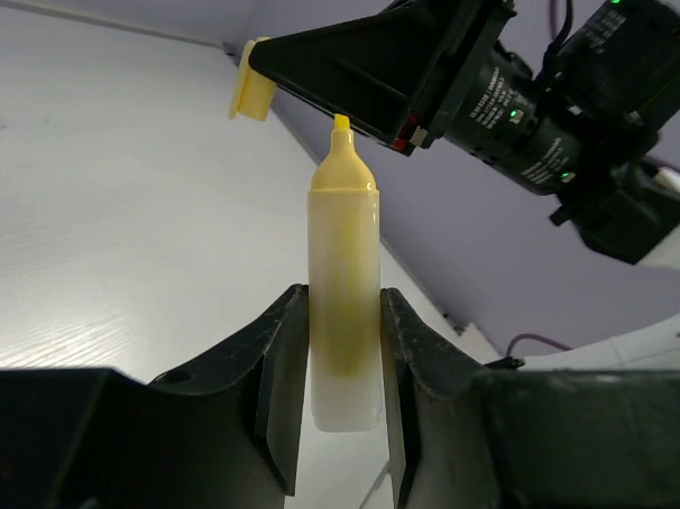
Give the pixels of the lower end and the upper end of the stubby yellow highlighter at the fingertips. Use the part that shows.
(348, 431) and (340, 114)
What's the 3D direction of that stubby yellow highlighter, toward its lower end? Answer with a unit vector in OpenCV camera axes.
x=0.03, y=1.00, z=0.07
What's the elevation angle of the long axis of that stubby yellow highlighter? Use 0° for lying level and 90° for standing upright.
37°
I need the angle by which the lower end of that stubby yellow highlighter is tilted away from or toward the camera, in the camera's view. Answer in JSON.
{"direction": "away", "degrees": 7}
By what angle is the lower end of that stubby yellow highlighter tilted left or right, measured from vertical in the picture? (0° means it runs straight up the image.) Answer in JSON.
{"direction": "right", "degrees": 1}
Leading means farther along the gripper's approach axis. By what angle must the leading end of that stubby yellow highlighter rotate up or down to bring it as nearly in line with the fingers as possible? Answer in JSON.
{"turn": "down", "degrees": 42}
